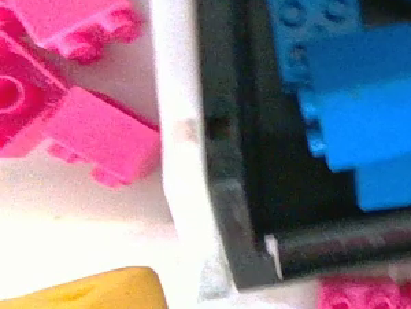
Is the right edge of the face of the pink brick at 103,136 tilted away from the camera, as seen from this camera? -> No.
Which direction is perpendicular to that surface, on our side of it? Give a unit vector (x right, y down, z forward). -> [-0.13, 0.01, -0.99]
